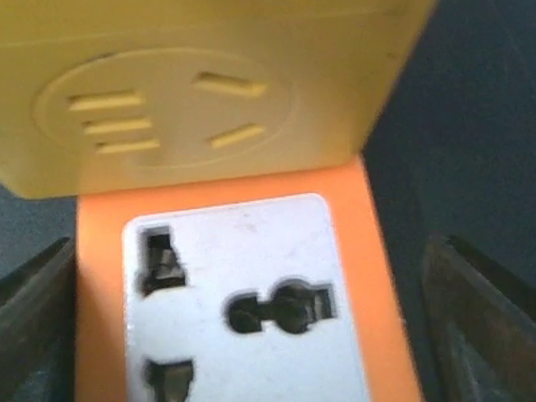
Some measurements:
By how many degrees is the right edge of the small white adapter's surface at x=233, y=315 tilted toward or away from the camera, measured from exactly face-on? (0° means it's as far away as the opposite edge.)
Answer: 0 degrees.
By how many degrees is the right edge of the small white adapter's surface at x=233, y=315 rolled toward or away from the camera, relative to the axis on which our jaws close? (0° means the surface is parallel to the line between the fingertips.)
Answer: 2 degrees away.
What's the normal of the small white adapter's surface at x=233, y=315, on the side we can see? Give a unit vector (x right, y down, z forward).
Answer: [0.05, -0.28, -0.96]
